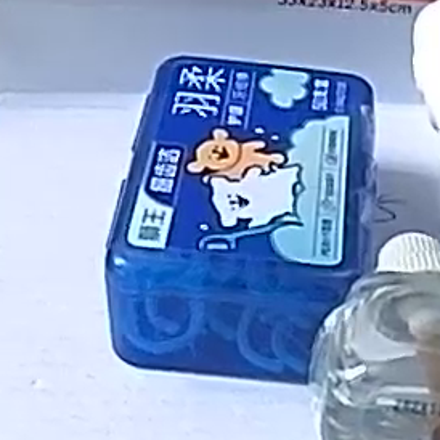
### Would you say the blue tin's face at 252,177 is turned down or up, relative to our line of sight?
Up.

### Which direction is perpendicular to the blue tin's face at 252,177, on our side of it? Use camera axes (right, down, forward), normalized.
x=0.05, y=-0.77, z=-0.64

